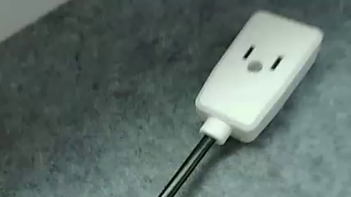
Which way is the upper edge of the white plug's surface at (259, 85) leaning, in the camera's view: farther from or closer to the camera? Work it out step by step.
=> Normal (right, down, forward): x=-0.19, y=-0.42, z=-0.89
Result: Farther
